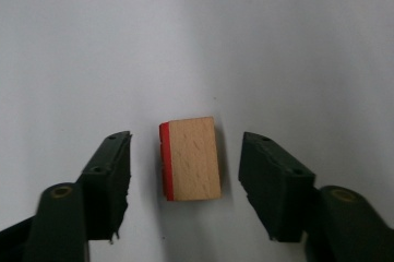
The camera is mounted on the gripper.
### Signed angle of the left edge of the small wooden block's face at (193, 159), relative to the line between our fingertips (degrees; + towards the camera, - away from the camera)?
-8

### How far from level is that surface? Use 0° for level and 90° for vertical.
1 degree

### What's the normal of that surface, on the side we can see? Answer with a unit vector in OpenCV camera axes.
x=0.01, y=-0.19, z=-0.98

